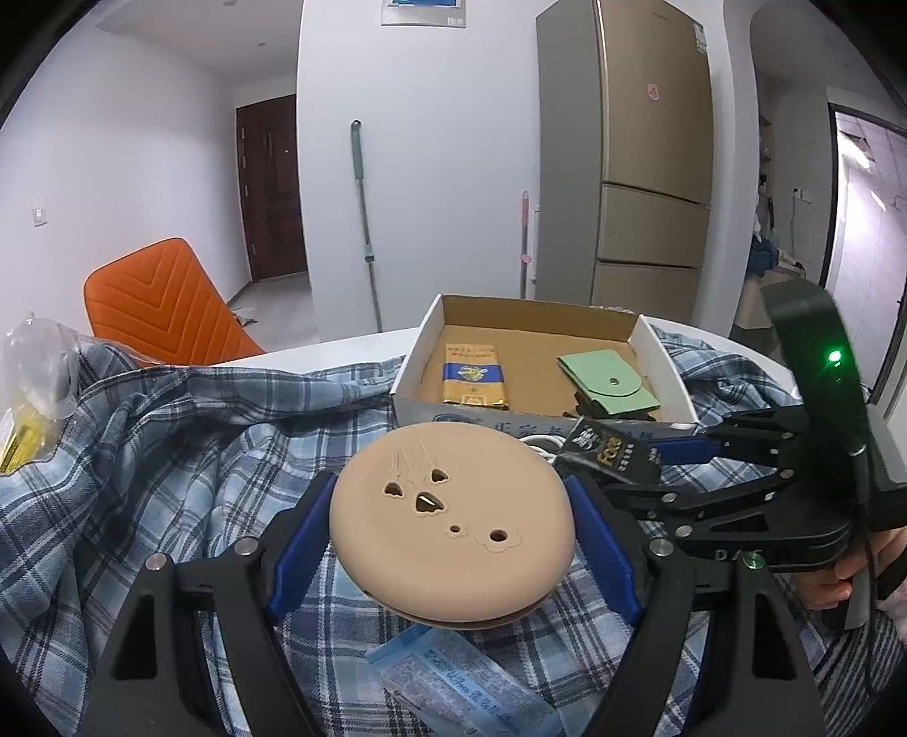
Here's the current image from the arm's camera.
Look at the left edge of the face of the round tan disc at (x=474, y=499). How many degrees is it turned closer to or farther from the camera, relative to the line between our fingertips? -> closer by 3°
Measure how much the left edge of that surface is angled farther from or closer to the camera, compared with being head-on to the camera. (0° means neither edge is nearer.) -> closer by 7°
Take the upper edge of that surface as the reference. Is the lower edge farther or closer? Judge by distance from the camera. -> closer
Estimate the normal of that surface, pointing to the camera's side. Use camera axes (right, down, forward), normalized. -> x=0.06, y=-0.85, z=-0.53
